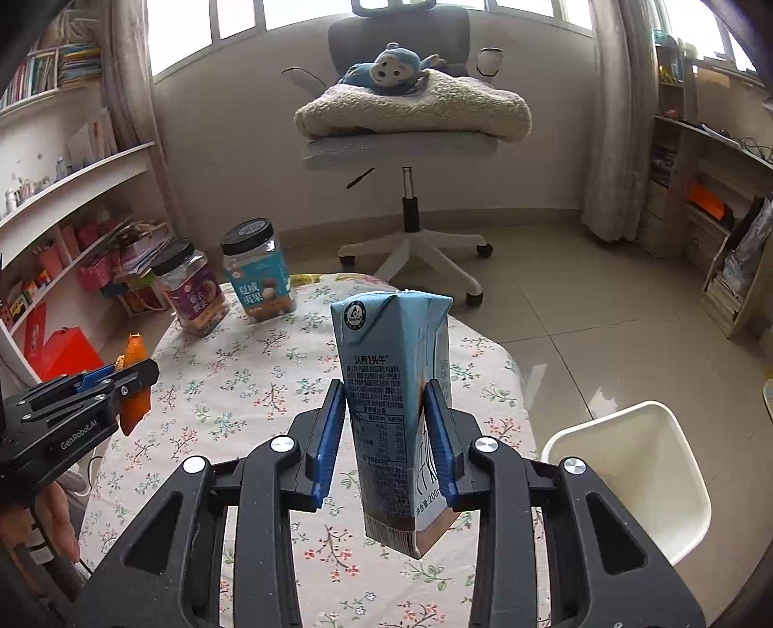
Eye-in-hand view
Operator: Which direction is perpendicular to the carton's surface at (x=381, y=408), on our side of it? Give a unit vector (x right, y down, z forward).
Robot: x=-0.46, y=0.08, z=-0.88
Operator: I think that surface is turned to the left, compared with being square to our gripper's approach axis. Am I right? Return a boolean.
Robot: true
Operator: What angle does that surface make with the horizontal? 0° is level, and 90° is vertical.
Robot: 57 degrees
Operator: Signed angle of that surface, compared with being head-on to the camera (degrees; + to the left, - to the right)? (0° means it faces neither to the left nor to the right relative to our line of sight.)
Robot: 30
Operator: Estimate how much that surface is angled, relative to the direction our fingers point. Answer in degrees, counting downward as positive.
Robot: -9
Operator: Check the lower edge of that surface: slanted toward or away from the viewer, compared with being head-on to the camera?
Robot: away
